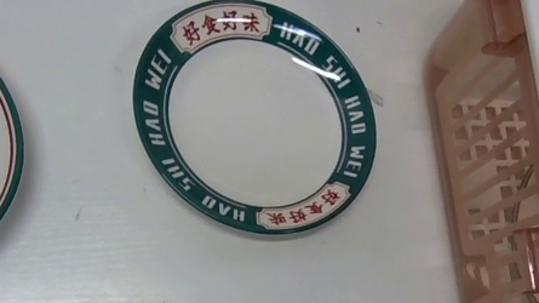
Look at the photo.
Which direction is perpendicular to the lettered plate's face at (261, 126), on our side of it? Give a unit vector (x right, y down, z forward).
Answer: (0.25, -0.37, -0.89)
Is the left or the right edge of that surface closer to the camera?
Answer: left
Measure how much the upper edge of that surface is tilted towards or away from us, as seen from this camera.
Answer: away by 25°
